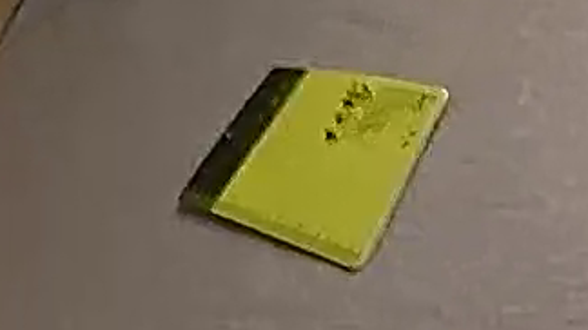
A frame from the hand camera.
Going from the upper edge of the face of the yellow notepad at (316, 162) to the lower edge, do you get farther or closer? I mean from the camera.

Closer

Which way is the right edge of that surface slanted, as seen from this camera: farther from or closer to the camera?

Closer

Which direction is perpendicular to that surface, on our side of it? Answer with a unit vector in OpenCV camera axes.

[-0.70, -0.52, -0.50]

